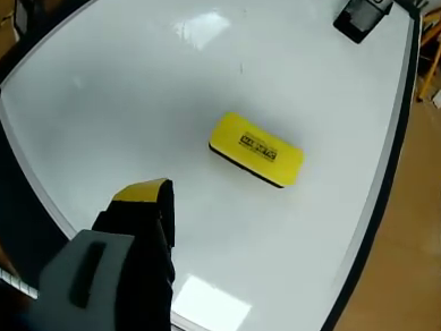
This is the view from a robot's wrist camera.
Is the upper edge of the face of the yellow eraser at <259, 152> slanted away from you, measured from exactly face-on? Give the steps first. Normal (right, down, forward): x=0.06, y=-0.24, z=-0.97
Result: yes
